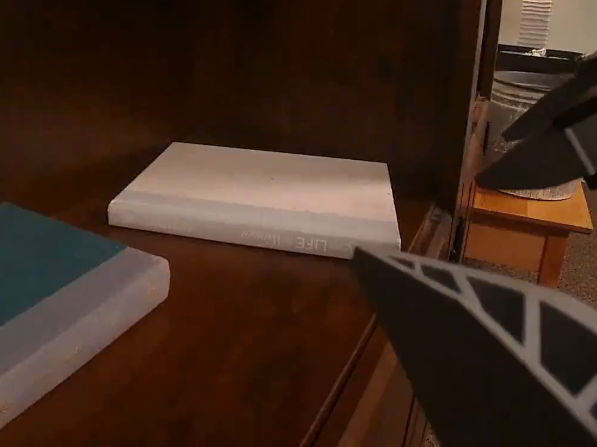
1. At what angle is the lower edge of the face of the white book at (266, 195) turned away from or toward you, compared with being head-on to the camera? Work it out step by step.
Normal (right, down, forward): (0.09, -0.90, -0.42)
Result: 67 deg toward me
